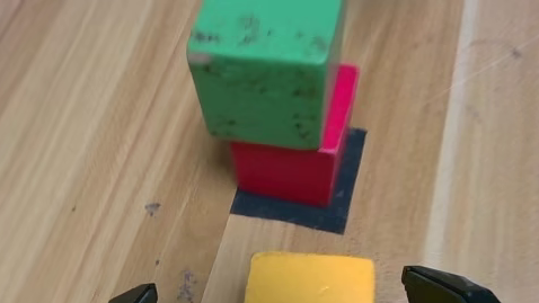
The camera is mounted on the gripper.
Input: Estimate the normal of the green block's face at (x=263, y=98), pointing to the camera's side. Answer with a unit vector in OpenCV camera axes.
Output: x=-0.20, y=0.79, z=-0.58
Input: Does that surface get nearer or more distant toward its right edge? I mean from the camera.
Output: Nearer
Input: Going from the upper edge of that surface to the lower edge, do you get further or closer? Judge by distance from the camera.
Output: Further
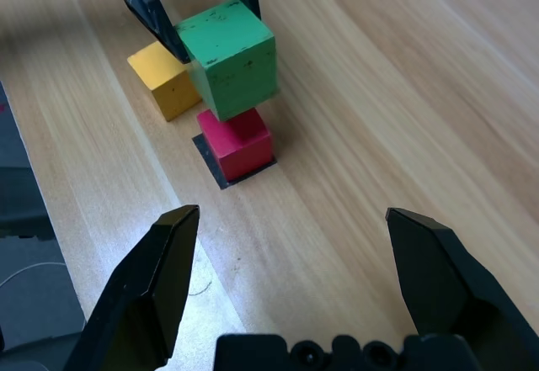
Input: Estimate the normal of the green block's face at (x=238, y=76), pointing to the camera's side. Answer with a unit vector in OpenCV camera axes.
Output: x=0.49, y=0.73, z=-0.48
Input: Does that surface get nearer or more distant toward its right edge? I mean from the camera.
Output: More distant
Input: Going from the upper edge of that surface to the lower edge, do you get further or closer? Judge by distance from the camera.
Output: Further
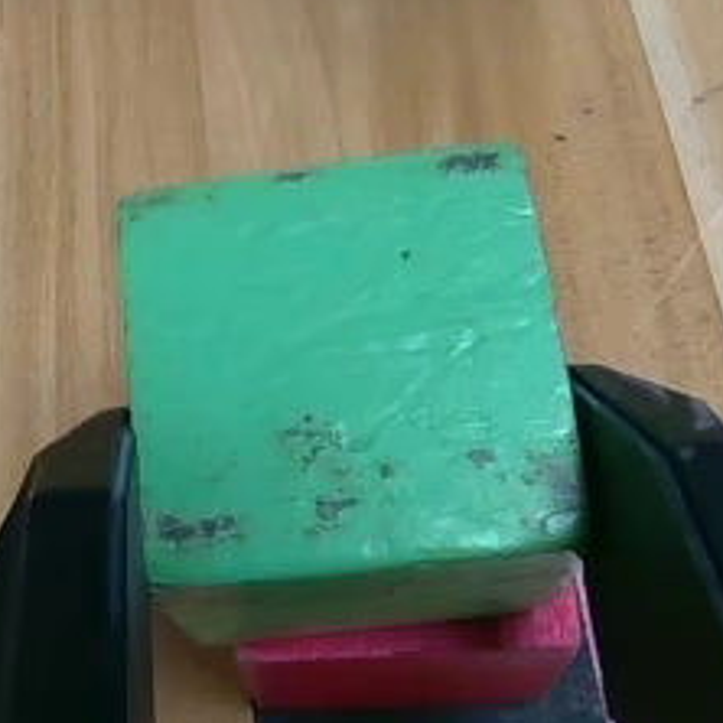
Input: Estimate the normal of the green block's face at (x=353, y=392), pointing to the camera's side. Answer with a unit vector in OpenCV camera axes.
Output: x=0.02, y=-0.31, z=-0.95
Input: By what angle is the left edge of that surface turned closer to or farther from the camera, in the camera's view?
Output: 1° closer
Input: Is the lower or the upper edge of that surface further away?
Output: Upper
